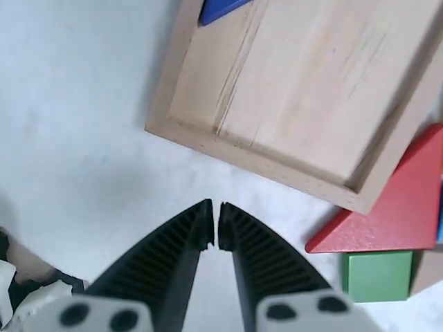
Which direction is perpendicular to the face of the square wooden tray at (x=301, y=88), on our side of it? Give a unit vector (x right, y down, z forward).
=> x=-0.06, y=0.32, z=-0.95
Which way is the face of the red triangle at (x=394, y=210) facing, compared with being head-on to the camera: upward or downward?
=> downward
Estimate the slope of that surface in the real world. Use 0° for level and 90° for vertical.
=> 1°
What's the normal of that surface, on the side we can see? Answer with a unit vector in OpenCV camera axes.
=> x=-0.08, y=0.33, z=-0.94
